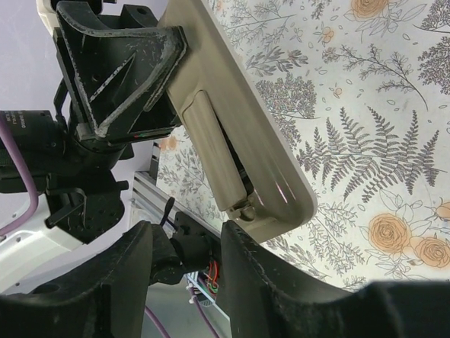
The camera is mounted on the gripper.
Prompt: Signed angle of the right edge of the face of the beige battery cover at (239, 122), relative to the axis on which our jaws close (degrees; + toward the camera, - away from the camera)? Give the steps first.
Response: Normal (right, down, forward): (-0.41, 0.00, -0.91)
Line between the fingertips: (0.99, 0.00, 0.10)
Result: 30

